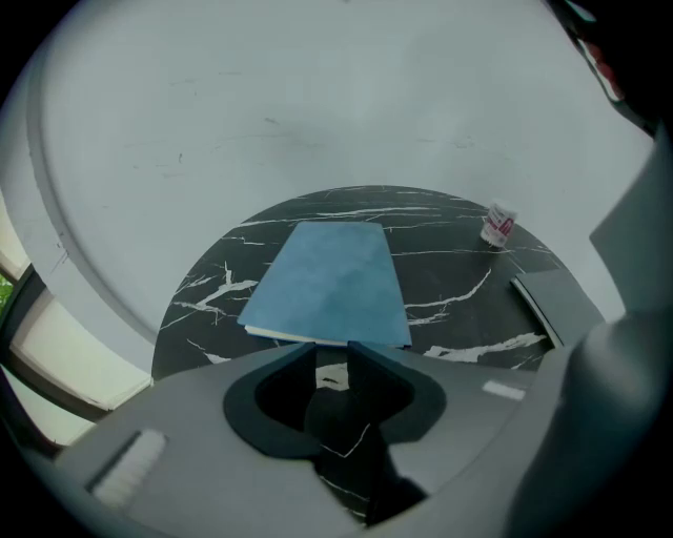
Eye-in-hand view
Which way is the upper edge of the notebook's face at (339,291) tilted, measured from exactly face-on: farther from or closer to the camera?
Farther from the camera.
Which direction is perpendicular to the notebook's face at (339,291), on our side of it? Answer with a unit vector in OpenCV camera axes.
(-0.05, -0.76, -0.65)
